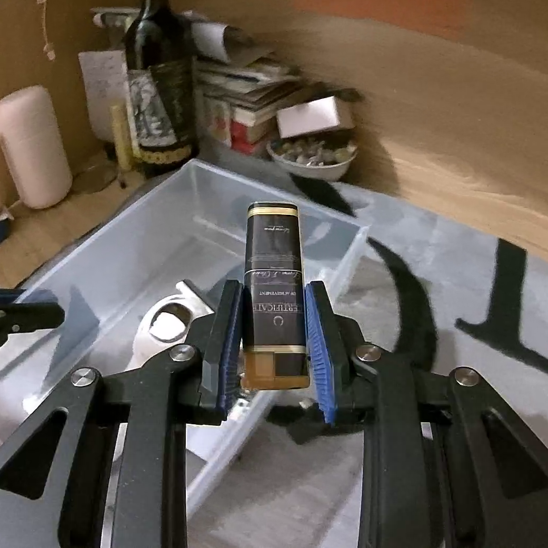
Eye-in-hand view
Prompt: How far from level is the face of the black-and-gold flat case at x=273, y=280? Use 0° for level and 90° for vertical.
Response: 15°

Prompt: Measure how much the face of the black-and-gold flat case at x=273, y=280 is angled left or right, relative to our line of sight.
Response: 1° left

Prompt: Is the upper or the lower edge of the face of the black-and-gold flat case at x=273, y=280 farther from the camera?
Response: upper

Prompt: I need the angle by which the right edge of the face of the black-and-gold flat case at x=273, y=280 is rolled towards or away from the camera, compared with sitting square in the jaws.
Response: 1° towards

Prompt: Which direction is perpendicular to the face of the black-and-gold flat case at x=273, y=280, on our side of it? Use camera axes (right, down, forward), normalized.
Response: (-0.01, -0.41, -0.91)

